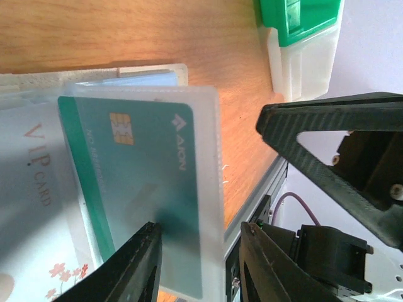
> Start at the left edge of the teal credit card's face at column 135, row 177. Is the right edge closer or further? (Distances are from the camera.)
Closer
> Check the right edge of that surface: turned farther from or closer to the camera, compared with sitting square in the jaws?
Closer
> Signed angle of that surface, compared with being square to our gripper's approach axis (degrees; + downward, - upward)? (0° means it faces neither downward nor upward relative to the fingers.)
0
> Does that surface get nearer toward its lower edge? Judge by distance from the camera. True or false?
False
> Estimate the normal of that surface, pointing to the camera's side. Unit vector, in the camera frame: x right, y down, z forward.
(-0.39, 0.41, -0.83)
